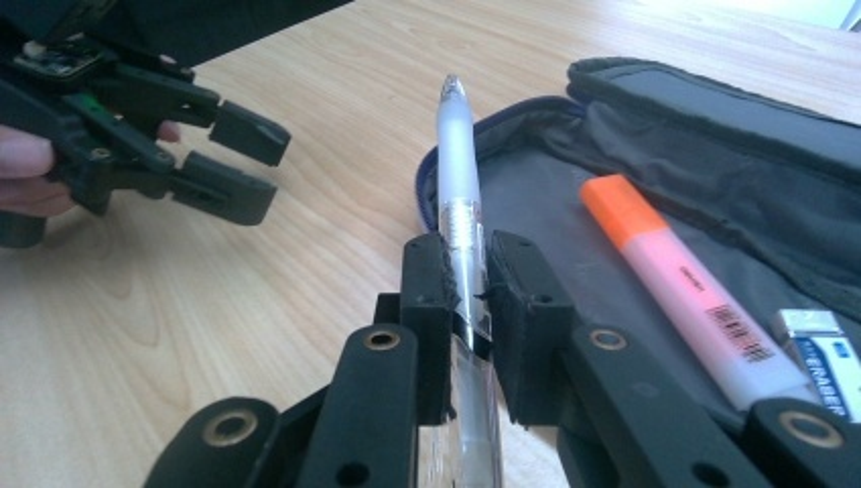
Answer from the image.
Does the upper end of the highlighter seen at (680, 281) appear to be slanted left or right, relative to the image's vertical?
left

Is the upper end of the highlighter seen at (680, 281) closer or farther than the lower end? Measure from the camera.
farther

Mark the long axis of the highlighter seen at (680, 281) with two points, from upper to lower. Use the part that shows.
(598, 173) and (781, 414)

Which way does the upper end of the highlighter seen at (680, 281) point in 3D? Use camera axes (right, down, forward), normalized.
[-0.24, -0.73, 0.64]

